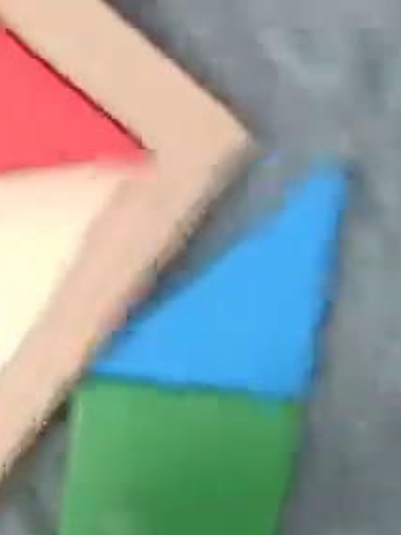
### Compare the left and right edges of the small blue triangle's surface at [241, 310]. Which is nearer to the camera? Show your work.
Normal (right, down, forward): x=0.12, y=0.14, z=-0.98
Result: Left.

